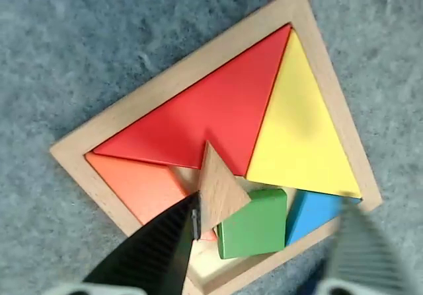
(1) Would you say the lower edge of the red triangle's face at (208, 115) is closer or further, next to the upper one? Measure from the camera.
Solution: further
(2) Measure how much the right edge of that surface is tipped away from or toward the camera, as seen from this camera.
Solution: 13 degrees away from the camera
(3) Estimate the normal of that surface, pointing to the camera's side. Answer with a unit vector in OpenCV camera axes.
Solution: [0.22, 0.29, -0.93]
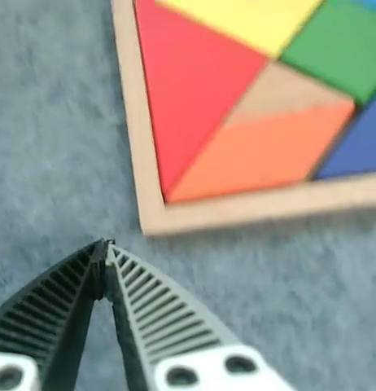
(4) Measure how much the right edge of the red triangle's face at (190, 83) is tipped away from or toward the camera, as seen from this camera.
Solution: 4 degrees toward the camera
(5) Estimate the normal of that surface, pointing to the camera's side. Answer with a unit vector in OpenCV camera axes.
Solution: [-0.06, -0.23, -0.97]
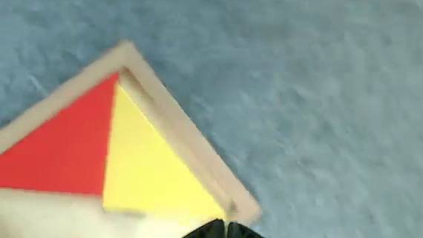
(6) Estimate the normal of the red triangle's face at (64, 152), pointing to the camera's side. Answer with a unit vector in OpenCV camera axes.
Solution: [0.03, -0.08, -1.00]
